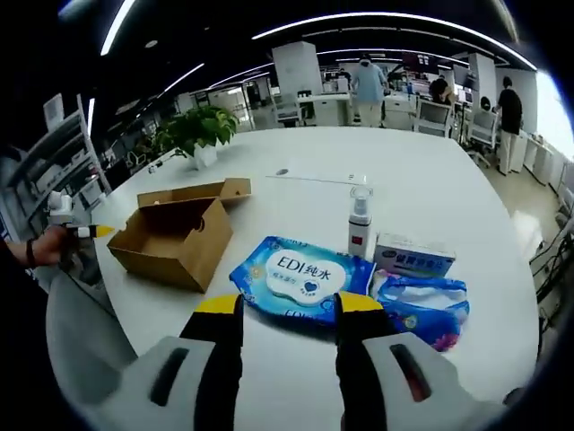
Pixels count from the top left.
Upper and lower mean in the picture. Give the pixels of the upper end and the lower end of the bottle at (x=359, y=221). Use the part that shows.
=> (x=360, y=186) and (x=356, y=257)
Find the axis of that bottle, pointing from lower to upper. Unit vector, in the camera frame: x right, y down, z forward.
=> [-0.15, -0.84, -0.52]
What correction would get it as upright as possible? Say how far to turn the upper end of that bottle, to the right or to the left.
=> 0 deg
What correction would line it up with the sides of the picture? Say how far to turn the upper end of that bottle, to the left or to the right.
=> Turn it left by 4 deg
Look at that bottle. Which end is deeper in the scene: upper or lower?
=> Lower
